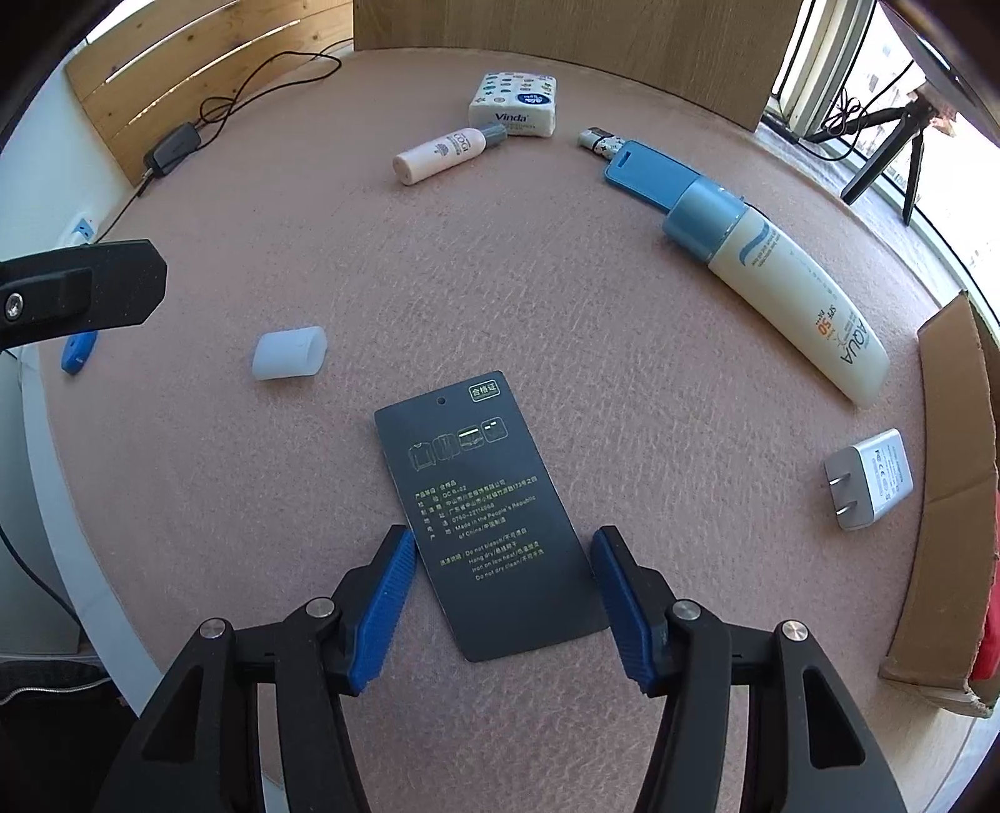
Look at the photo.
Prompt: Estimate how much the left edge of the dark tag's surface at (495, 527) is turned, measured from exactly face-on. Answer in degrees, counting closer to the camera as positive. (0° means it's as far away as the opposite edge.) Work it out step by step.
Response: Normal (right, down, forward): (0.00, -0.38, -0.93)
Result: -1

